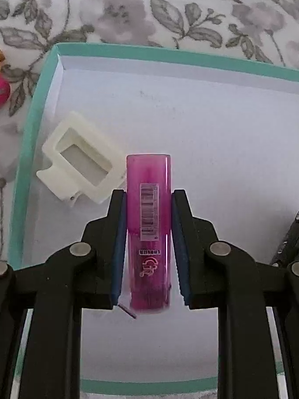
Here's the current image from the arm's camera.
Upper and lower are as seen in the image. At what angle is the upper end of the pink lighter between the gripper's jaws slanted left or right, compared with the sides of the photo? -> left by 1 degree
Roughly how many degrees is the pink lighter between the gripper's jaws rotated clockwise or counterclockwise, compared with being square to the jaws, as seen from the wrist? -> counterclockwise by 1 degree
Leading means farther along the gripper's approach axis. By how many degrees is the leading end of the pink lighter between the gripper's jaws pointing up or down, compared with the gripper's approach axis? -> up by 69 degrees
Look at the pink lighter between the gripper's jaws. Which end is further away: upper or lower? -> lower
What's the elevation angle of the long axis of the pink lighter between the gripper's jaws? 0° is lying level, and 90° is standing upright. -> 18 degrees
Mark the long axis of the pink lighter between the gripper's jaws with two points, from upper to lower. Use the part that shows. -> (148, 154) and (150, 310)
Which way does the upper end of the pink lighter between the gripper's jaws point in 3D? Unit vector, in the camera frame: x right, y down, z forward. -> (-0.01, -0.99, -0.16)
